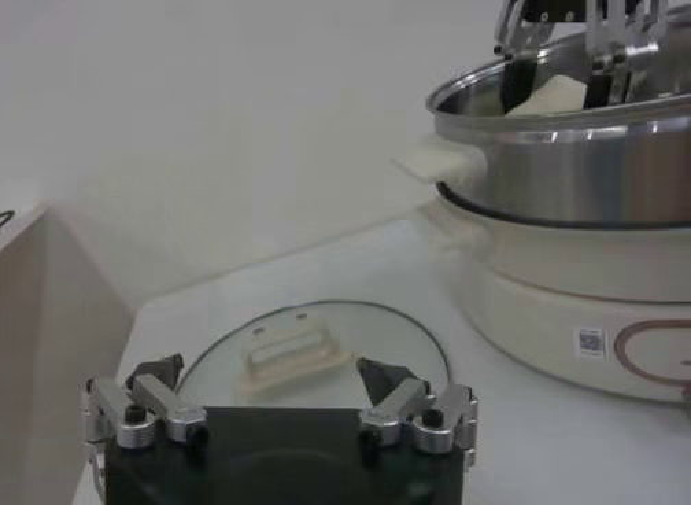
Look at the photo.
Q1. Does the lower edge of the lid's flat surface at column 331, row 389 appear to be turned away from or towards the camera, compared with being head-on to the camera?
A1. Towards.

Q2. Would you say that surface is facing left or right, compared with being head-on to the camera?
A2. Left.

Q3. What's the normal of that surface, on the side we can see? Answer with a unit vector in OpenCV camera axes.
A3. x=-0.21, y=-0.86, z=-0.46

